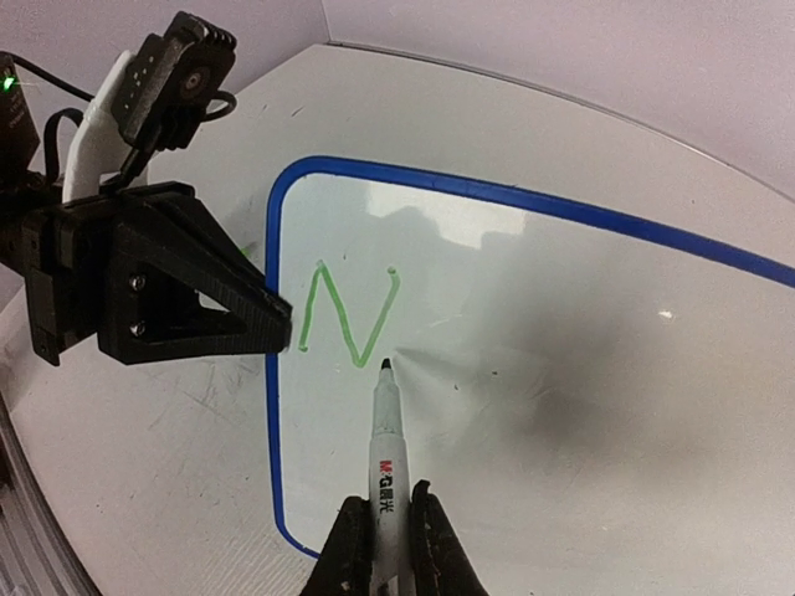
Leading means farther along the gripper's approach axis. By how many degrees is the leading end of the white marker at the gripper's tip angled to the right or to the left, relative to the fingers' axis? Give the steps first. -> Ends: upper 385,359; lower 394,595
Axis, lower to upper (right, down, forward): x=-0.05, y=-0.45, z=0.89
Fingers: x=-0.02, y=-0.44, z=0.90
Result: Left by 1 deg
